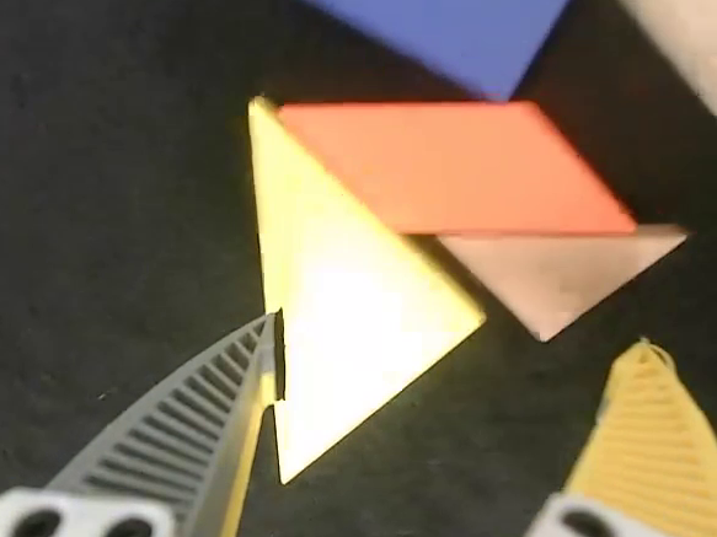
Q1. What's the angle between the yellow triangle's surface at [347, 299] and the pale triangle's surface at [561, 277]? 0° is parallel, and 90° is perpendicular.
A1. 13 degrees

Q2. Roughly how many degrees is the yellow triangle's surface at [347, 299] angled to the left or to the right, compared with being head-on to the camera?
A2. right by 3 degrees

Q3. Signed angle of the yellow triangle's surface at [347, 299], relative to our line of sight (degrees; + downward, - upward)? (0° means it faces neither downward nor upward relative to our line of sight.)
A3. 21

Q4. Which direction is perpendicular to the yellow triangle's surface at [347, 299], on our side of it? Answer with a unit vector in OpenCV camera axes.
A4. [0.07, 0.31, -0.95]

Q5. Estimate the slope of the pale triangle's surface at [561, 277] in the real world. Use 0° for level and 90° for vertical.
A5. 6 degrees

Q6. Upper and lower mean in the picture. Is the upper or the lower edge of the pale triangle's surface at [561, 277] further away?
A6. lower

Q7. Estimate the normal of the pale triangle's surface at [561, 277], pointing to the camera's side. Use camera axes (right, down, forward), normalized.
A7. [-0.09, 0.46, -0.88]

